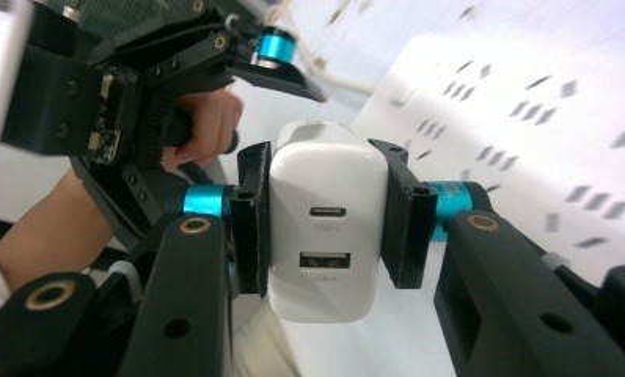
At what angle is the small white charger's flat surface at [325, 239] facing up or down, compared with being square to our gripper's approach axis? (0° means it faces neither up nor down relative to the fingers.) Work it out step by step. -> Normal (right, down, forward): x=0.03, y=0.28, z=-0.96
Fingers: x=-0.06, y=-0.31, z=0.95
Result: 2° up
